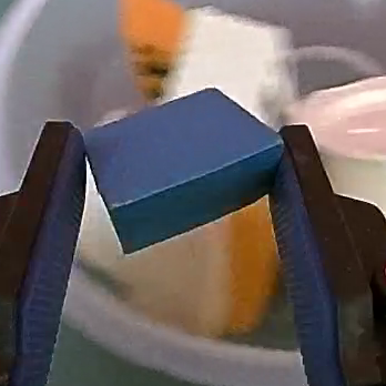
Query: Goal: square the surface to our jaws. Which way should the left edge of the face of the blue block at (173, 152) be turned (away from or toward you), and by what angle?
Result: turn it 12° toward me
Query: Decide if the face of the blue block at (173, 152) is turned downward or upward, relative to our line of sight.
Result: up
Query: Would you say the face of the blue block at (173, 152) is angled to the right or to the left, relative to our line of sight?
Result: left
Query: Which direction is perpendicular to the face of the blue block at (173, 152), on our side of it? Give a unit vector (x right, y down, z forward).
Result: x=-0.19, y=-0.74, z=-0.64
